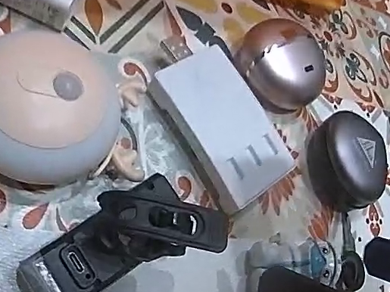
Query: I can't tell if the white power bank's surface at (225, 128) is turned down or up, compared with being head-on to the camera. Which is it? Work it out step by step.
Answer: Normal (right, down, forward): x=0.44, y=-0.37, z=-0.82
Result: up
